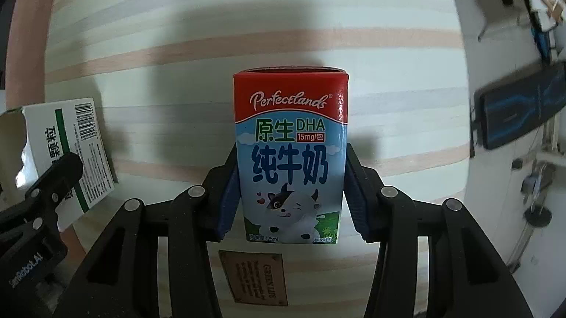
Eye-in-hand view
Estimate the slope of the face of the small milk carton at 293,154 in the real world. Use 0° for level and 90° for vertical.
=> 1°
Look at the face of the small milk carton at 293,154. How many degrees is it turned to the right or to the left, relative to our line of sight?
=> 0°
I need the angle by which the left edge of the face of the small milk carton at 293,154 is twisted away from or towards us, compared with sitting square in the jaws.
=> away from us by 1°
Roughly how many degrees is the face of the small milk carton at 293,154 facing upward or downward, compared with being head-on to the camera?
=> downward by 19°
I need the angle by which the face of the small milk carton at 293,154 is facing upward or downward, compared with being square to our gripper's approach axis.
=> upward by 12°
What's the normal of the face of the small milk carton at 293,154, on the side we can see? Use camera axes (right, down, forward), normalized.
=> x=-0.05, y=0.34, z=-0.94
